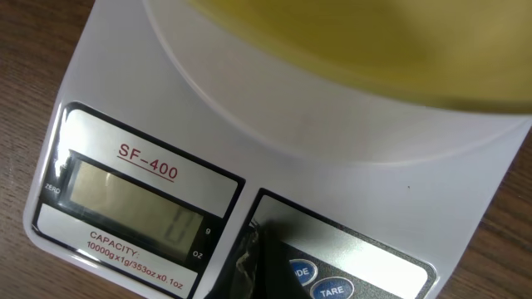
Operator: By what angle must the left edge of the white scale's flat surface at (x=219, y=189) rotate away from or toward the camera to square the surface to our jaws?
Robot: turn it 4 degrees toward the camera
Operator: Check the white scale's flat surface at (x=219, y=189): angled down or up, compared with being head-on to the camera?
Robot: down
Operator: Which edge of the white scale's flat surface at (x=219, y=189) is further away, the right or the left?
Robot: left
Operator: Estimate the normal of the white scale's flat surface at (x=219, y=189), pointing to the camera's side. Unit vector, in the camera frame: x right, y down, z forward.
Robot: (-0.08, 0.13, -0.99)
